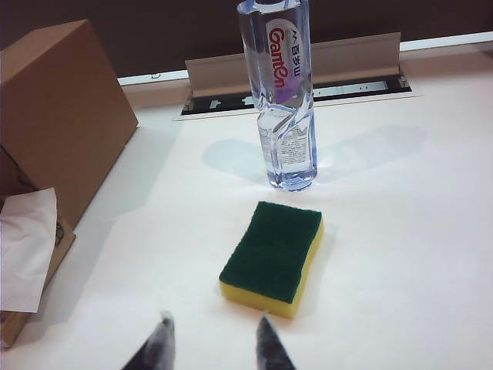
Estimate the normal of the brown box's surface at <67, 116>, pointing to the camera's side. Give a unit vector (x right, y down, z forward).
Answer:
[0.97, -0.07, -0.23]
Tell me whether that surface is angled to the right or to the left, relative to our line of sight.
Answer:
Right.
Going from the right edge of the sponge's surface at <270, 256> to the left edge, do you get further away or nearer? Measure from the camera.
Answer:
Further away.
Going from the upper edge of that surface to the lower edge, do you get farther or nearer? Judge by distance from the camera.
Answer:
Nearer.
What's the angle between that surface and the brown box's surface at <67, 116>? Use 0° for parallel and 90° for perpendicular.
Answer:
88 degrees.
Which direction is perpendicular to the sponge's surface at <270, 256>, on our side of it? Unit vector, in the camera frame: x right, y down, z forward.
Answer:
[-0.17, -0.72, -0.67]
